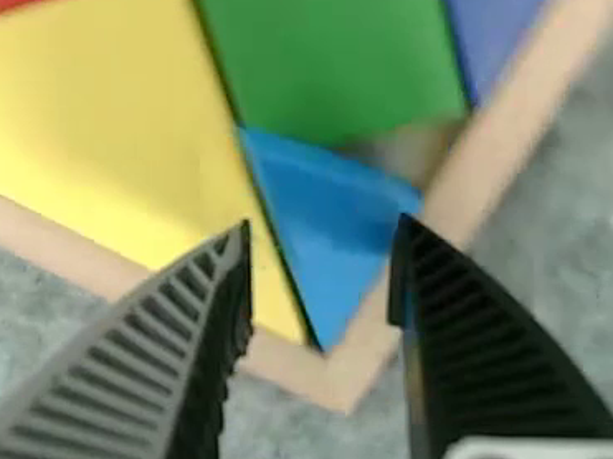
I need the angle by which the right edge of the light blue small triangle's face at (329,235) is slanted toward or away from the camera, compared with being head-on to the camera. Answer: 3° away.
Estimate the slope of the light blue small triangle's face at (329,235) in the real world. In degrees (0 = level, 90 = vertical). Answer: 4°.
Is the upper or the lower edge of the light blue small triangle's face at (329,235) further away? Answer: Lower.
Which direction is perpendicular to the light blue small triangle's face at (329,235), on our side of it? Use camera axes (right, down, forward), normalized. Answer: x=0.01, y=0.45, z=-0.89
